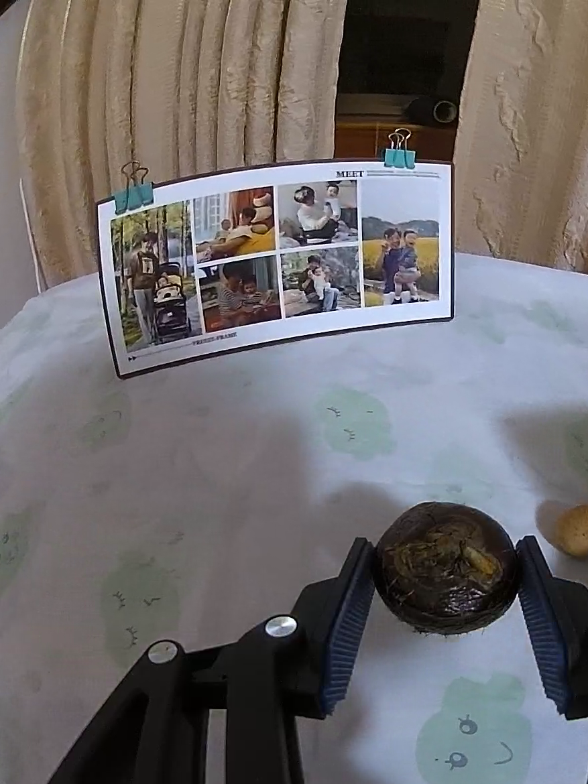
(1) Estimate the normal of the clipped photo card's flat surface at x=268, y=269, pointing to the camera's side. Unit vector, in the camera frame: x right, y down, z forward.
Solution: x=0.11, y=0.32, z=-0.94
